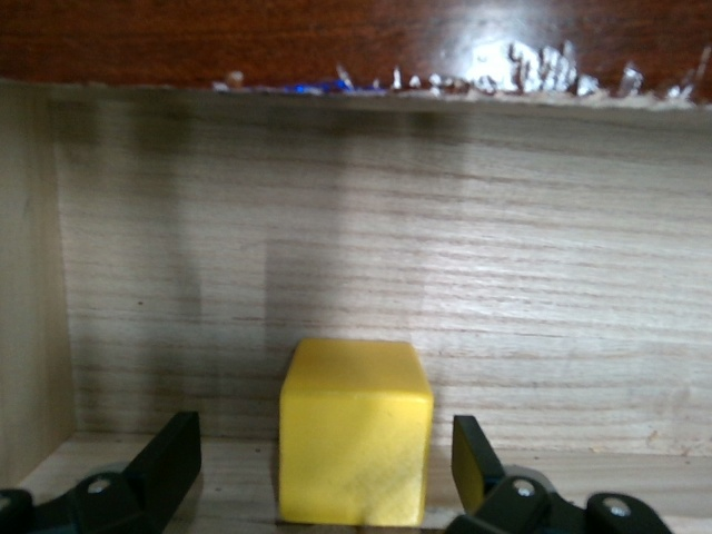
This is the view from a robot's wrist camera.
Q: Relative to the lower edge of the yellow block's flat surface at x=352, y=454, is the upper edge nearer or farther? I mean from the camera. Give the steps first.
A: Normal (right, down, forward): [0.02, 0.17, -0.98]
Result: nearer
